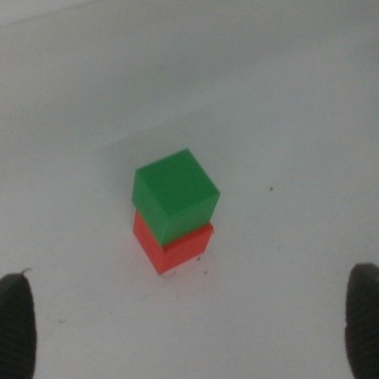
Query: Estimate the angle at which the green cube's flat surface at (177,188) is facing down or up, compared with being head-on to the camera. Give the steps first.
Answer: Normal (right, down, forward): x=0.11, y=-0.51, z=-0.85
Result: up by 31 deg
